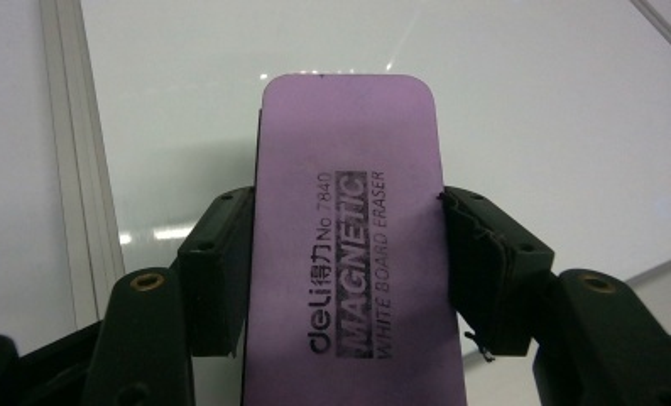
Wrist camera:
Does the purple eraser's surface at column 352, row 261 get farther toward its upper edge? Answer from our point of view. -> yes
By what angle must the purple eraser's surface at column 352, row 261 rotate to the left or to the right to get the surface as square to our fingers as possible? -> 0 deg
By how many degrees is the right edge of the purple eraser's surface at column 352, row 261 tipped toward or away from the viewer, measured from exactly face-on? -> 6 deg away
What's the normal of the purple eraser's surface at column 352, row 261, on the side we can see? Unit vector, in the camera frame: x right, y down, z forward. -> (0.06, -0.33, -0.94)
